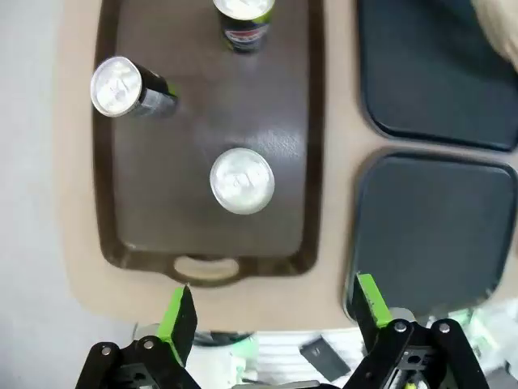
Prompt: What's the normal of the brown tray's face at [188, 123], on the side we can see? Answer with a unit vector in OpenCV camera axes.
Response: x=0.03, y=0.20, z=-0.98

